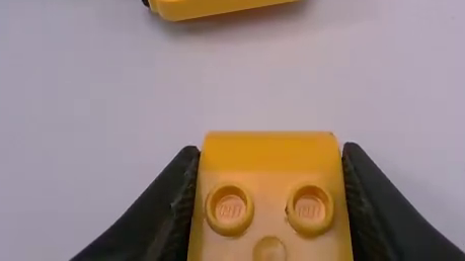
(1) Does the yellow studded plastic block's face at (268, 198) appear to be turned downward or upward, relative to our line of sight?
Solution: Upward
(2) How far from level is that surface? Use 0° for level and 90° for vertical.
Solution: 3 degrees
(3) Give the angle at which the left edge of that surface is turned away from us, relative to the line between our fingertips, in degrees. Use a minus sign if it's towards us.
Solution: -3
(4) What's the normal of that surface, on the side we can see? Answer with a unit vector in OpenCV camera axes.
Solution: x=-0.04, y=-0.46, z=-0.89
